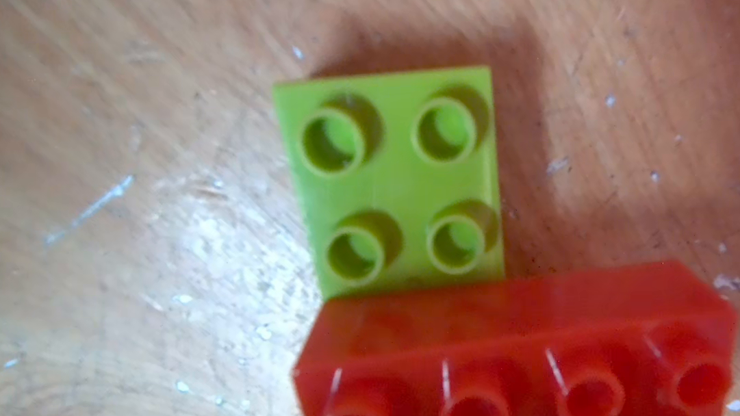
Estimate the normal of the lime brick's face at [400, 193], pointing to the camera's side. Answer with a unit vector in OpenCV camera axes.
(-0.17, 0.21, -0.96)
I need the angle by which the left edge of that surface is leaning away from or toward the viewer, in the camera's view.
7 deg away
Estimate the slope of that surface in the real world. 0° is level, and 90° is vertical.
4 deg
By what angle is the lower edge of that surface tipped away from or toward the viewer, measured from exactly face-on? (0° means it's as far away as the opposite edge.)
11 deg away
